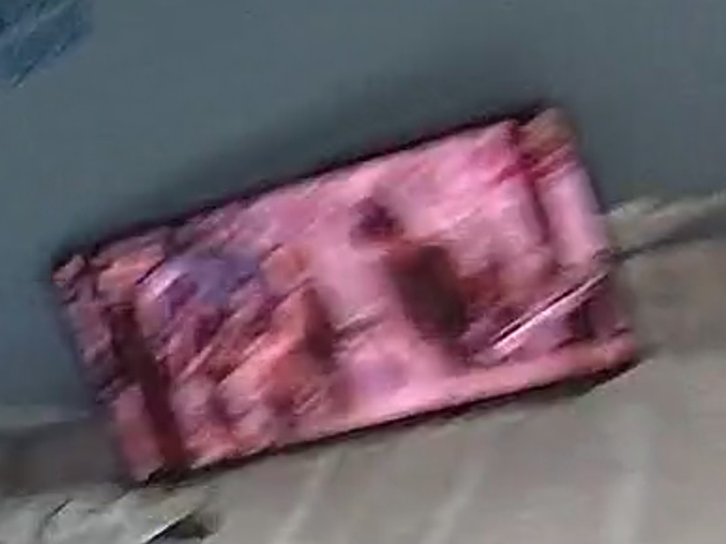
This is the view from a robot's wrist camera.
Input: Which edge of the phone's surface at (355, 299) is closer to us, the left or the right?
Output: Right
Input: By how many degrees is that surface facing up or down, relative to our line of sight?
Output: 5 degrees down
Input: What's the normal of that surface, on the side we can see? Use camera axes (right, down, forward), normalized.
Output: x=-0.14, y=0.06, z=-0.99
